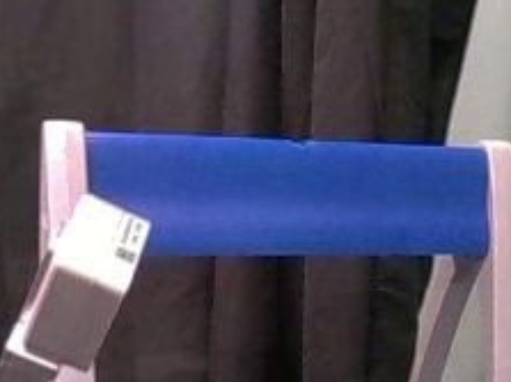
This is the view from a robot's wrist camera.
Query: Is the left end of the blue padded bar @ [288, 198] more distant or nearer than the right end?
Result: Nearer.
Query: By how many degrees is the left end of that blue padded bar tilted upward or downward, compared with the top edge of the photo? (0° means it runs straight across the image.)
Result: 3° up.
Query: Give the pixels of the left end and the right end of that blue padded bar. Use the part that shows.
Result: [86, 186] and [491, 211]
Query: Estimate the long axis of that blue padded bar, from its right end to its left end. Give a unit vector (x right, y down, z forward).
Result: [-0.94, -0.06, -0.33]
